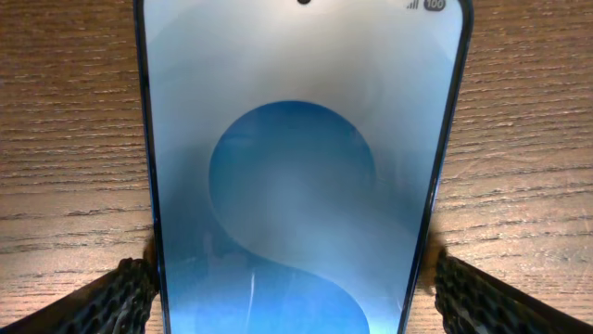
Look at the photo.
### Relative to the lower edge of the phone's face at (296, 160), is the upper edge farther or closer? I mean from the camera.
closer

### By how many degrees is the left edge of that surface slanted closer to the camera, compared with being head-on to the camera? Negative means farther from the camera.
0

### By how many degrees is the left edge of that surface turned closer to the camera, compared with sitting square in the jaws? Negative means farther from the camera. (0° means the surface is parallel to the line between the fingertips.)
0

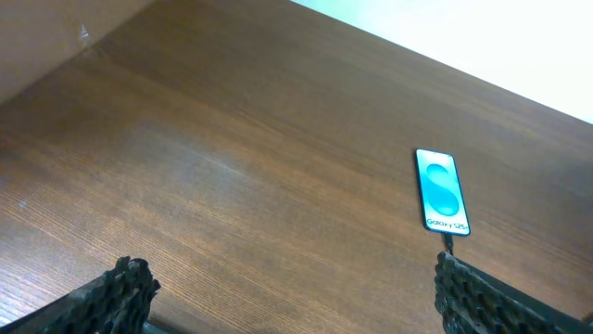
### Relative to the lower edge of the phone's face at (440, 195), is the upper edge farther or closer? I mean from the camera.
farther

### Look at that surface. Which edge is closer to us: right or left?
the left edge

